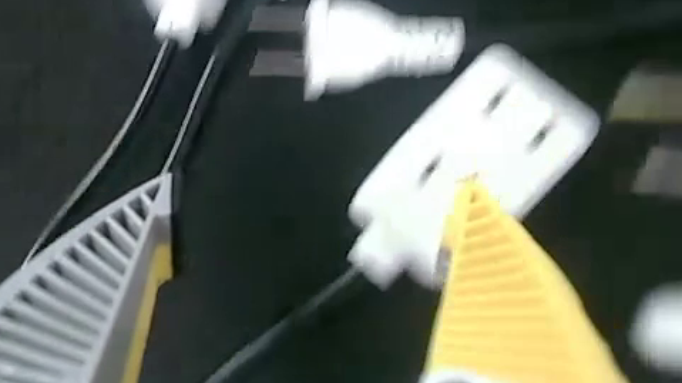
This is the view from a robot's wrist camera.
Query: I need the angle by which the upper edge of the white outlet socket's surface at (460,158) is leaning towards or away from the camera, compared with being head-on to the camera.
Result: 8 degrees away from the camera
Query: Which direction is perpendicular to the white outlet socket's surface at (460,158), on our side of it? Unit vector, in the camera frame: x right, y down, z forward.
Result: x=0.01, y=-0.08, z=-1.00
